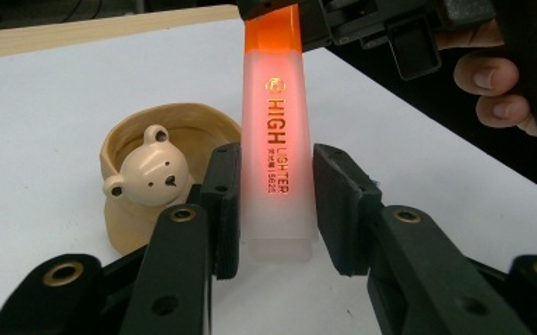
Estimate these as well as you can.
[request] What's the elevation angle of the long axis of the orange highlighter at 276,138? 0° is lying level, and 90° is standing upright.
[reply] 24°
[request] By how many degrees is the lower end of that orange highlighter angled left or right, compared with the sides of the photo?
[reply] Right by 2°
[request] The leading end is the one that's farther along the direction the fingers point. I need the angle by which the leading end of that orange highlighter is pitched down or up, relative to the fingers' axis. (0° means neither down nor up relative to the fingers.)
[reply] Up by 55°
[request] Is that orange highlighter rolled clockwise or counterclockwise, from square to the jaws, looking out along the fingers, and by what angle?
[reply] Counterclockwise by 1°
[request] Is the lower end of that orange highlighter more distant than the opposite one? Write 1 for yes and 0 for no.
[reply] 0
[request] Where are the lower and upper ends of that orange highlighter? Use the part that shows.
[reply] 279,261 and 272,6
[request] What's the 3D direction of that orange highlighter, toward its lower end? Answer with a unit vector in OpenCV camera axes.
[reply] [0.02, 0.96, -0.28]
